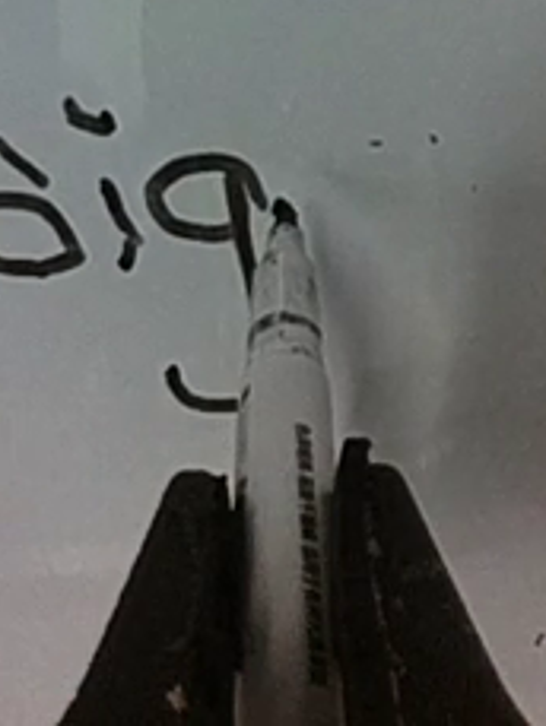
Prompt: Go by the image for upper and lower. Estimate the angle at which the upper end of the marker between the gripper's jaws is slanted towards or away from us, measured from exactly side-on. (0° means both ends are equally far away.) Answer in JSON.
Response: {"direction": "away", "degrees": 57}

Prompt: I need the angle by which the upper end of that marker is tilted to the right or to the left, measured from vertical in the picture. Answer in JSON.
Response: {"direction": "none", "degrees": 0}

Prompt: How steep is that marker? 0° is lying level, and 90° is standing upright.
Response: 29 degrees.

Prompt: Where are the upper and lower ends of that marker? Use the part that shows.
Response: (286, 213) and (284, 725)

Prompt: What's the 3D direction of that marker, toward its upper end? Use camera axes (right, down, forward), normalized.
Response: x=0.01, y=-0.53, z=0.85

